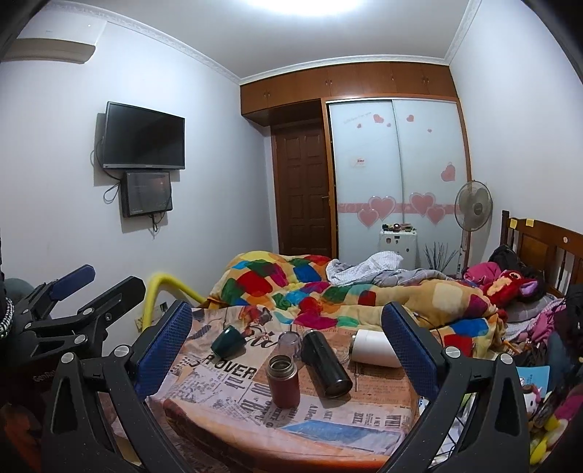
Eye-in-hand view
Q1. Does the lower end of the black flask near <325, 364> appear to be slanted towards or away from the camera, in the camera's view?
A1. Towards

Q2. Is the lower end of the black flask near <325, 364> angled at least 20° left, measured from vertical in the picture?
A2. No

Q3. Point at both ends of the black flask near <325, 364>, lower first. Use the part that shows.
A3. <343, 395> and <306, 332>

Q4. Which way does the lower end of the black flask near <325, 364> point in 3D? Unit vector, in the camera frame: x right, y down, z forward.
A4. [0.25, 0.18, -0.95]

